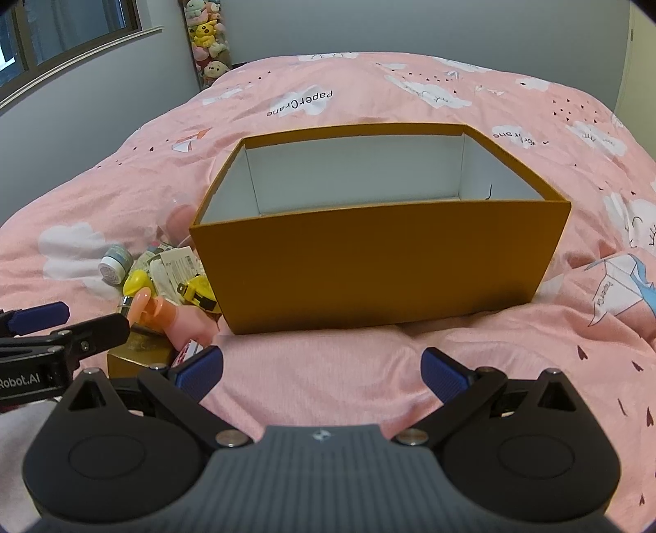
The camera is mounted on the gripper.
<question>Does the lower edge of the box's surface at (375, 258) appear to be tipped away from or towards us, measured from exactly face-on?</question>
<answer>Away</answer>
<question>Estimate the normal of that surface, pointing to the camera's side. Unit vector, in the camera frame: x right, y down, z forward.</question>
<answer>x=0.05, y=0.62, z=-0.78</answer>
